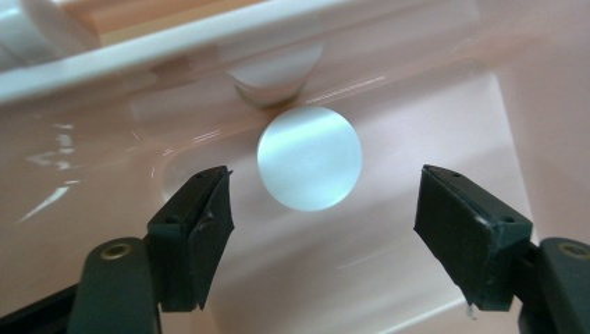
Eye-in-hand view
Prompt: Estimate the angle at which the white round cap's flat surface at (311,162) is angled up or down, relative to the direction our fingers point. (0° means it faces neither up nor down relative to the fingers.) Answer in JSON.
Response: {"direction": "up", "degrees": 13}

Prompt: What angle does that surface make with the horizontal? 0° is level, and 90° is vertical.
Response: 2°

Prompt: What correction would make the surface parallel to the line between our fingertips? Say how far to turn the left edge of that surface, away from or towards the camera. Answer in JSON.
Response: {"turn": "away", "degrees": 5}

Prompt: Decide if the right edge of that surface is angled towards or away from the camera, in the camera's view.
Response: away

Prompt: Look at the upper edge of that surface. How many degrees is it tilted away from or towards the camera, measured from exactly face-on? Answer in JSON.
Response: {"direction": "towards", "degrees": 4}

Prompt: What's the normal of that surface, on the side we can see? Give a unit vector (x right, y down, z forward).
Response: [0.09, 0.09, -0.99]

